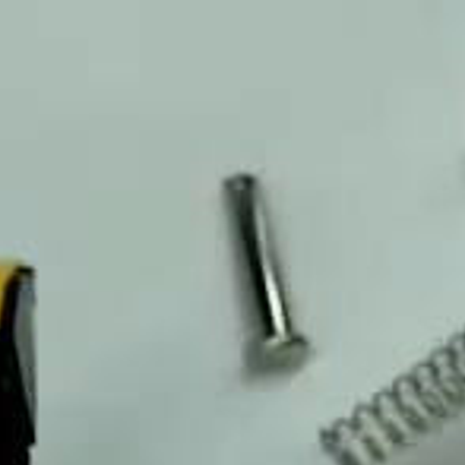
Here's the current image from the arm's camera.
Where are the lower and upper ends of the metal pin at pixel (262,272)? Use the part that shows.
(281,370) and (243,173)
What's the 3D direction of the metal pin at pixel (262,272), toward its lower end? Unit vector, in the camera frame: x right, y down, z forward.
(0.14, 0.86, -0.49)
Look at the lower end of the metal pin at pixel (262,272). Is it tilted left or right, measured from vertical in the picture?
Right
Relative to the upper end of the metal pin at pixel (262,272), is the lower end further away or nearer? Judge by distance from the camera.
Nearer
